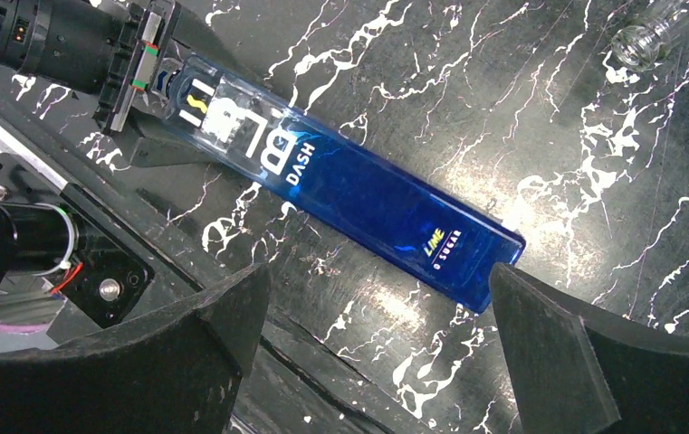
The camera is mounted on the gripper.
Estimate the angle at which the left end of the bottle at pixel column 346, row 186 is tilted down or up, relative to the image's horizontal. 31° up
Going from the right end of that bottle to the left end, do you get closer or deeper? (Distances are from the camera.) deeper
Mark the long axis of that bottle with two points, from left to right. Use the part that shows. column 169, row 79 and column 503, row 282
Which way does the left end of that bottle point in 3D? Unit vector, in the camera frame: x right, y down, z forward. x=-0.83, y=-0.52, z=0.22
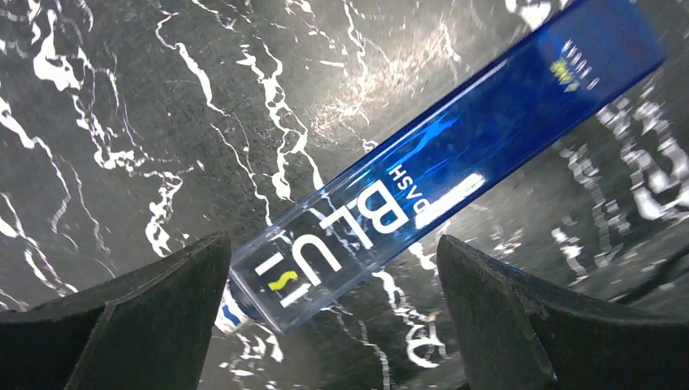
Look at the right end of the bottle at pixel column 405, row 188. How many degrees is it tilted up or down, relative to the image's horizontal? 37° up
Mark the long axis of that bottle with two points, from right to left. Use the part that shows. column 641, row 13 and column 218, row 326
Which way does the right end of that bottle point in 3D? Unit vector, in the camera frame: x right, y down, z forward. x=0.80, y=-0.60, z=-0.06
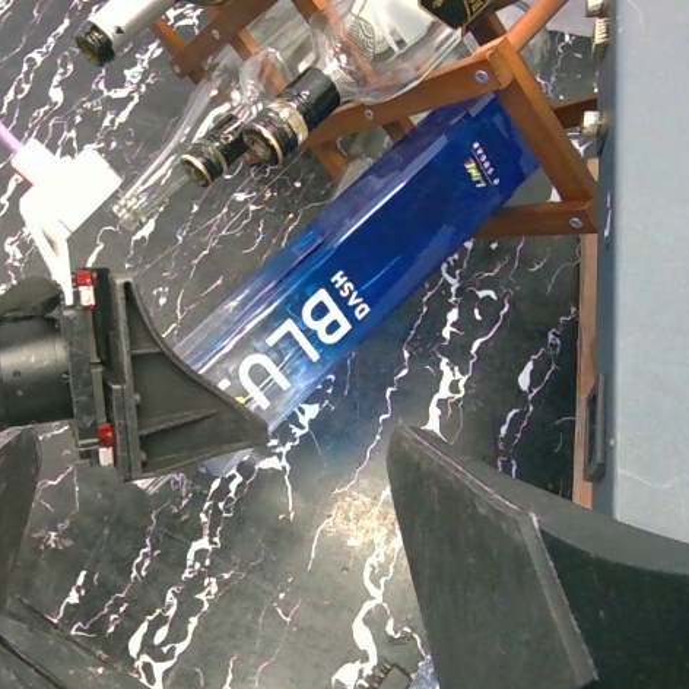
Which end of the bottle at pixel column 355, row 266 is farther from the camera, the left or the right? the right end
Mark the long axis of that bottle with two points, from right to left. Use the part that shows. column 511, row 114 and column 219, row 397
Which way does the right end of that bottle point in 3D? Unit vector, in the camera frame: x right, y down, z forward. x=0.67, y=-0.68, z=0.29
